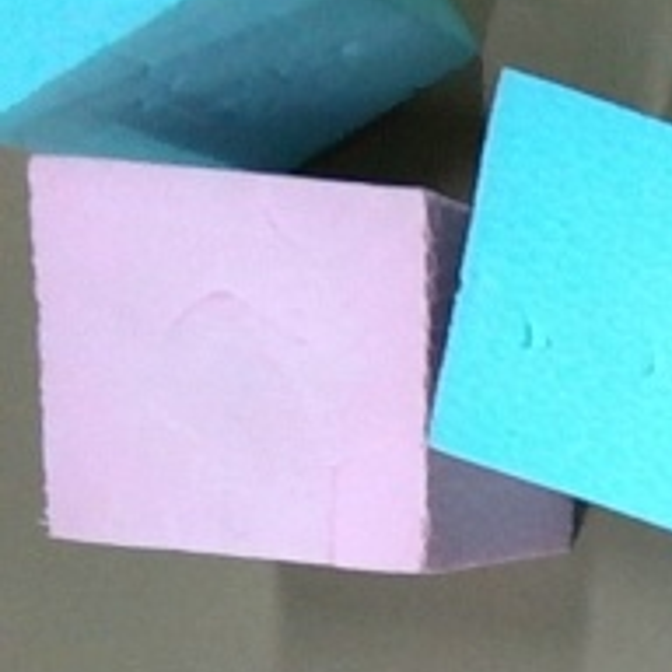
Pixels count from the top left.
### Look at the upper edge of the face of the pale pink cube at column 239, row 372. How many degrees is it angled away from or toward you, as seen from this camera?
1 deg away

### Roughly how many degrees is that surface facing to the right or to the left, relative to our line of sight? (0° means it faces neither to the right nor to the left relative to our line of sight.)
34 deg left

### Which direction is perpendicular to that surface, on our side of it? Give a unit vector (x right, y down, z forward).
[-0.51, -0.04, -0.86]

